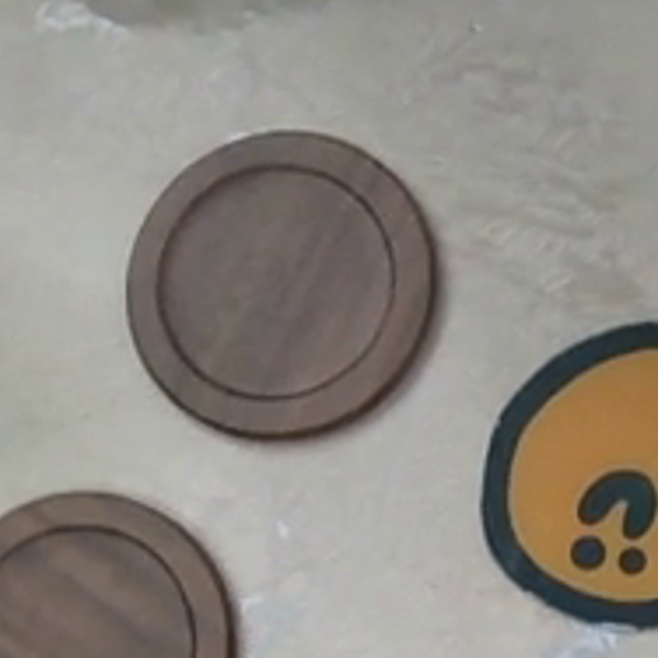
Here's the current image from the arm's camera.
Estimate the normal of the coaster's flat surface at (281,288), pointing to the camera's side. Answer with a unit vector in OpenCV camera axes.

(-0.20, -0.26, -0.94)

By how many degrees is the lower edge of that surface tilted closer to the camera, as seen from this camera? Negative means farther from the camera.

17

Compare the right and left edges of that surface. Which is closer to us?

right

